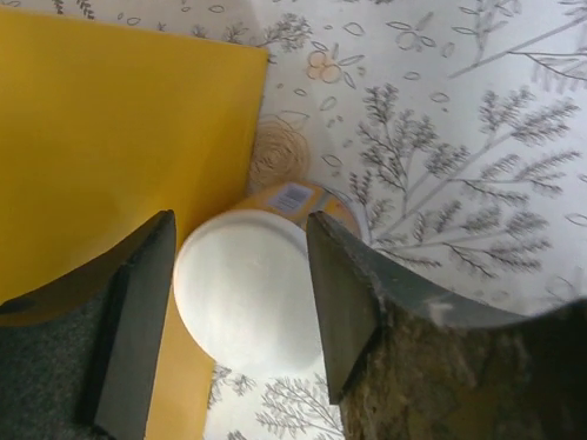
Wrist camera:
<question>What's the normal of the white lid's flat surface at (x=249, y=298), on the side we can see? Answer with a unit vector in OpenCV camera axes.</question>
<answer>(-0.26, 0.26, -0.93)</answer>
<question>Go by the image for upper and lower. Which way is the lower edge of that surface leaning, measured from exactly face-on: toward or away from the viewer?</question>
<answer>Away.</answer>
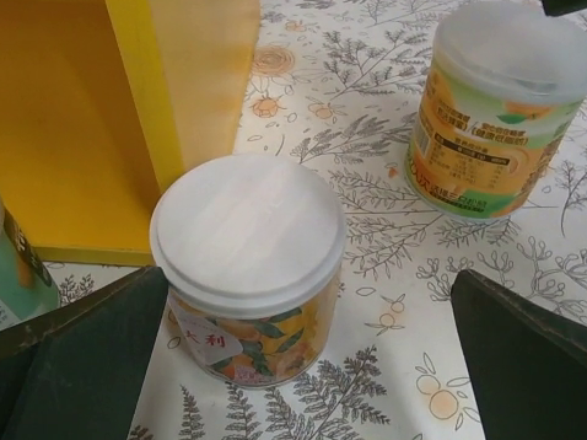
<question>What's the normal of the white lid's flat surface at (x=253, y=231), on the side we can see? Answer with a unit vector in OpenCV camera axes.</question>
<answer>(0.04, -0.63, -0.78)</answer>
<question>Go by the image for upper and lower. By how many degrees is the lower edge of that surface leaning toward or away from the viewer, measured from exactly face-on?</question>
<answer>37 degrees toward.</answer>
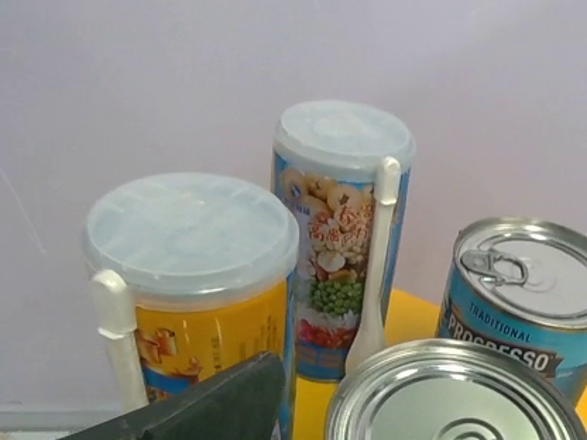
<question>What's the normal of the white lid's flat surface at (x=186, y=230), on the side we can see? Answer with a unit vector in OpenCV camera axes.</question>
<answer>(0.04, -0.83, -0.55)</answer>
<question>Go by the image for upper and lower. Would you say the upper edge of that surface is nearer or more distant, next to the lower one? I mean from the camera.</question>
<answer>More distant.</answer>
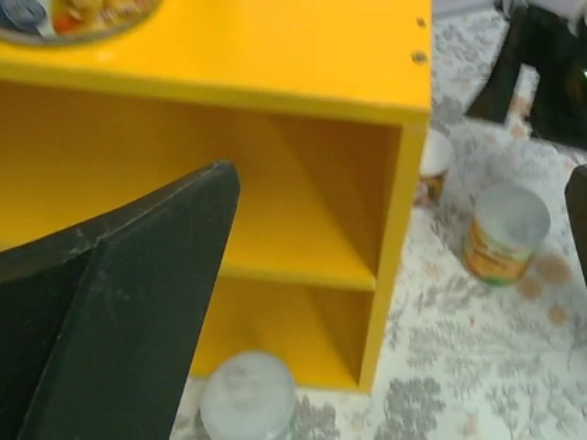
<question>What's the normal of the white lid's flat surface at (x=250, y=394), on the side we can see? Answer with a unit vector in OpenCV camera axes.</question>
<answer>(-0.02, -0.54, -0.84)</answer>
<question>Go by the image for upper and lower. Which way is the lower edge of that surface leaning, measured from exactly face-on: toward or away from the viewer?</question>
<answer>Toward.</answer>
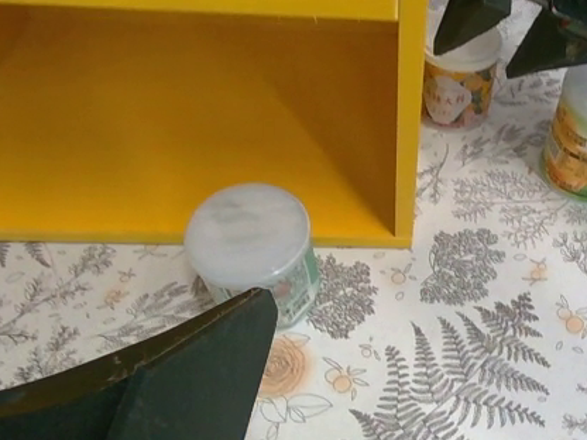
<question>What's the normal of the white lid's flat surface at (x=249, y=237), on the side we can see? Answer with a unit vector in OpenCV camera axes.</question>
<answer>(-0.12, -0.55, -0.83)</answer>
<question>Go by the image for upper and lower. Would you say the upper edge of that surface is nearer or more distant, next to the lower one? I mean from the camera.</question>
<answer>More distant.</answer>
